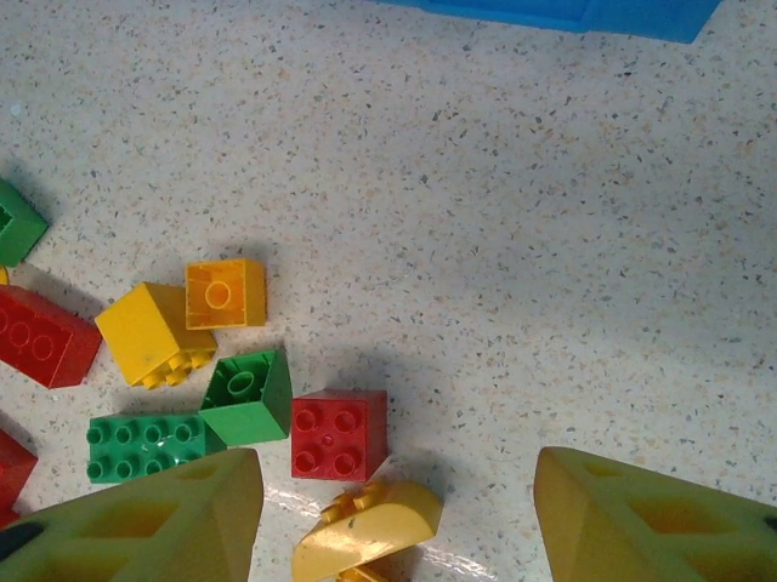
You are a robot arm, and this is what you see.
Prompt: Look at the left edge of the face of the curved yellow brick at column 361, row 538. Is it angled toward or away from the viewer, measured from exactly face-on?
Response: away

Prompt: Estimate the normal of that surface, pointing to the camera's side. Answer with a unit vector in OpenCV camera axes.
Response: x=-0.21, y=-0.11, z=-0.97

